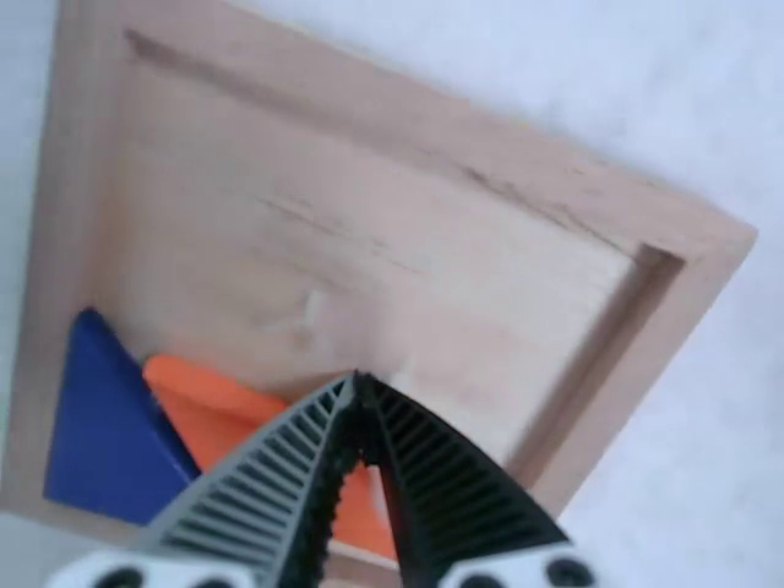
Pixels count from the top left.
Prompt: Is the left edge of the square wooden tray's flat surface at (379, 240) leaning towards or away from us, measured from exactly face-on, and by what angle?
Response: away by 2°

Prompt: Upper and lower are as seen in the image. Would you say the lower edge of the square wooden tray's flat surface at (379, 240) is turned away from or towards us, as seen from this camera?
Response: away

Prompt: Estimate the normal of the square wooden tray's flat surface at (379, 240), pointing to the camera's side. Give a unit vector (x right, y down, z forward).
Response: [-0.01, 0.42, -0.91]

